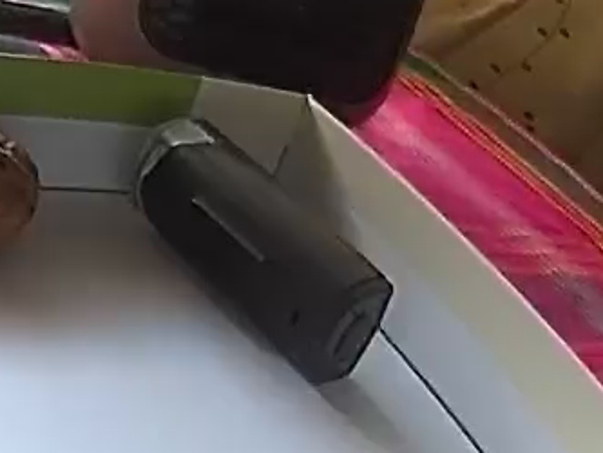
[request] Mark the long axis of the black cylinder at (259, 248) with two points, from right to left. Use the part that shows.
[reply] (367, 356) and (145, 145)
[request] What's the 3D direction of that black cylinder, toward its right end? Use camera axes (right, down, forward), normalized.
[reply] x=0.68, y=0.61, z=-0.42
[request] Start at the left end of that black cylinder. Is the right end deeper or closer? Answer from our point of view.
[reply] closer
